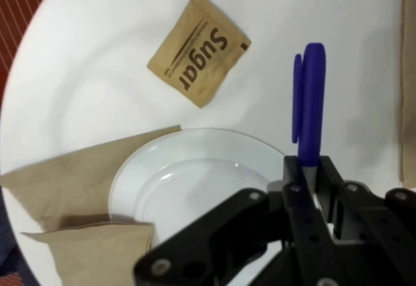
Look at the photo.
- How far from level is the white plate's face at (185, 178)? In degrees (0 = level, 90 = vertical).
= 1 degree
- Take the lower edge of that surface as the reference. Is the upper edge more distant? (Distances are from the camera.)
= No
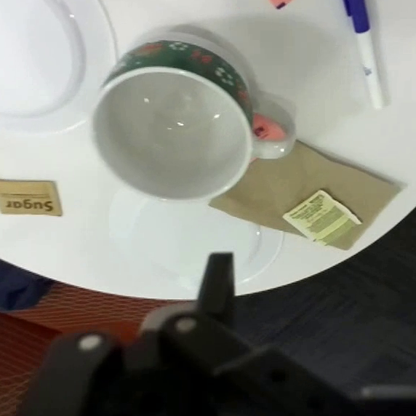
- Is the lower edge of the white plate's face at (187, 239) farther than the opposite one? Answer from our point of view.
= Yes
